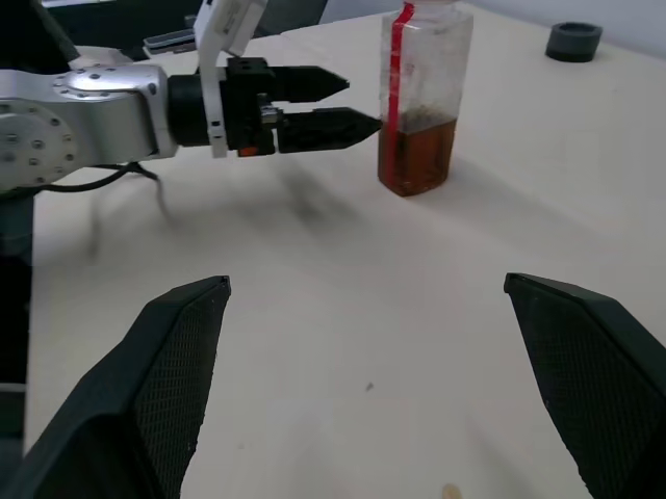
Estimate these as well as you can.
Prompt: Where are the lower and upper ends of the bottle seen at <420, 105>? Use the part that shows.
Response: <412, 196> and <430, 0>

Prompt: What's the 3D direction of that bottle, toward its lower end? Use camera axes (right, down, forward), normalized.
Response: (0.04, 0.79, 0.62)

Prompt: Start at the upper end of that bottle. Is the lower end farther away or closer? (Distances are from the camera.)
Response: Farther away.

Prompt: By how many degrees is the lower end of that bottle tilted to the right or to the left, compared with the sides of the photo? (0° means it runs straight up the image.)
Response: 5 degrees left.

